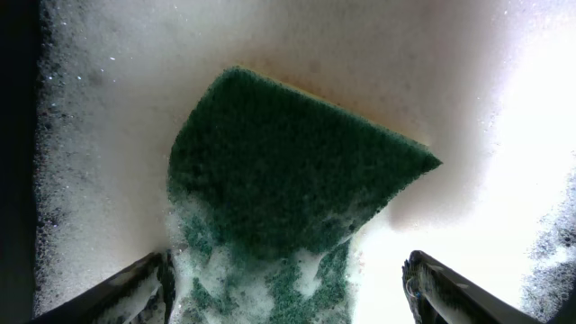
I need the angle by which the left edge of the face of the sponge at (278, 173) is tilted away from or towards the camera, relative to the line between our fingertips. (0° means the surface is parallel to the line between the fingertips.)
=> 3° towards
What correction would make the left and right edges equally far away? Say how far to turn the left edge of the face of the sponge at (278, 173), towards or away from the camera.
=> 0°
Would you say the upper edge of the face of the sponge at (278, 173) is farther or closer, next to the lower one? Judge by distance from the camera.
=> closer
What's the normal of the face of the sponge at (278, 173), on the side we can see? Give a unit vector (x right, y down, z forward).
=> (0.04, 0.31, -0.95)
